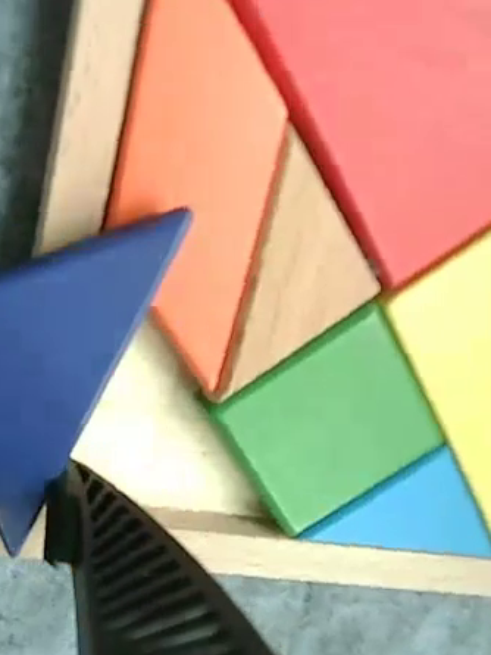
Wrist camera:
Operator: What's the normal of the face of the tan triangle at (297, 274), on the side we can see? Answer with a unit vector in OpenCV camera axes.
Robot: (0.43, 0.26, -0.86)
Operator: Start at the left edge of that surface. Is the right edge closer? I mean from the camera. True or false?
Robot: False
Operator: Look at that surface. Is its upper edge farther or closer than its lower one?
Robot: Closer
